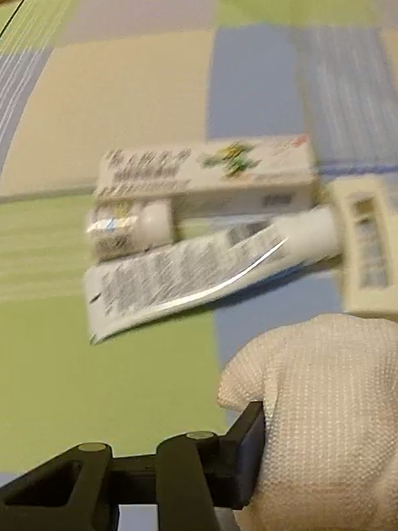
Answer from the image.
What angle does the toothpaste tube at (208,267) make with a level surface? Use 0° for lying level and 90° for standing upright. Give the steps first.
Ends: right (338,226); left (81,311)
Axis, left to right (right, down, forward): [0.94, -0.31, -0.14]
Up: [-0.09, -0.52, -0.85]
Result: 11 deg

